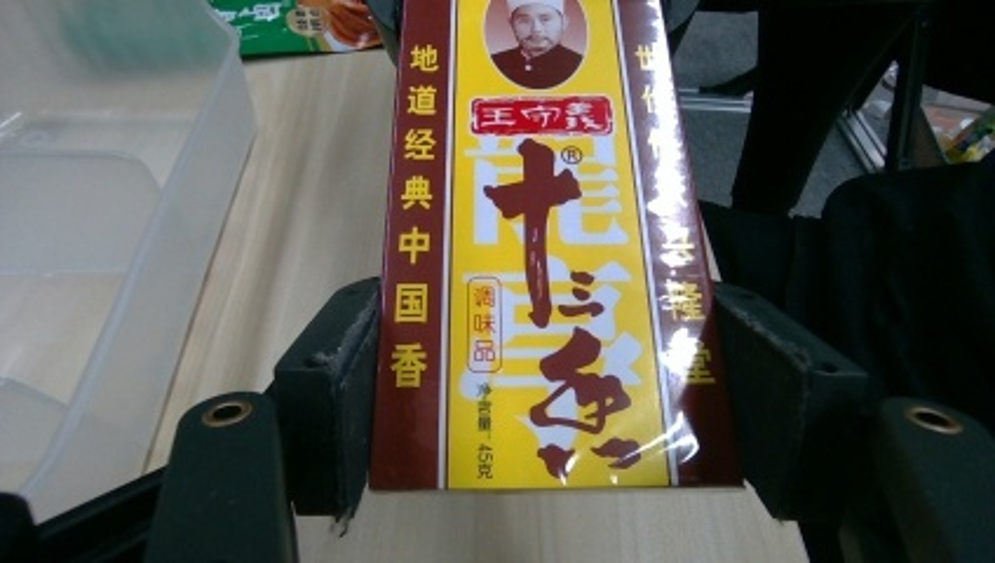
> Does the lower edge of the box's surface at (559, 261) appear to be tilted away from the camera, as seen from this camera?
no
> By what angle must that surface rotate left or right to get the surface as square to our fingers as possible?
turn it 1 deg right
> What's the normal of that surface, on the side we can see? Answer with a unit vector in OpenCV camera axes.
[-0.01, -0.33, -0.94]
